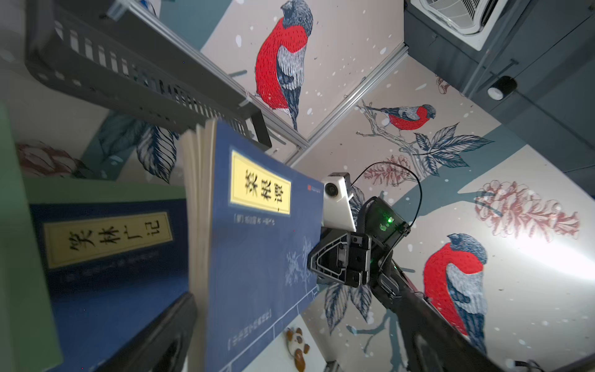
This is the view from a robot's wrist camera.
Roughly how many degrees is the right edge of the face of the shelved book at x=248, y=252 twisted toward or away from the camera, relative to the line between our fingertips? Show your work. Normal (right, down, forward): x=0.93, y=-0.07, z=-0.36
Line between the fingertips: x=1.00, y=0.00, z=0.02
Result: Away by 68°
